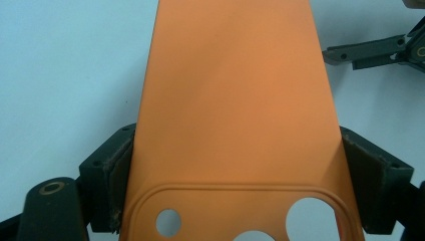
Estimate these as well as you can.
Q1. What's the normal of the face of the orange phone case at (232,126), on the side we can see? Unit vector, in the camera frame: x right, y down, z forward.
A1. [0.01, -0.36, -0.93]

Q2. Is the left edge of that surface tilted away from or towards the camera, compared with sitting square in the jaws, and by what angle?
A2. 1° towards.

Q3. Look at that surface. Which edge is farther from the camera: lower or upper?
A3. Upper.

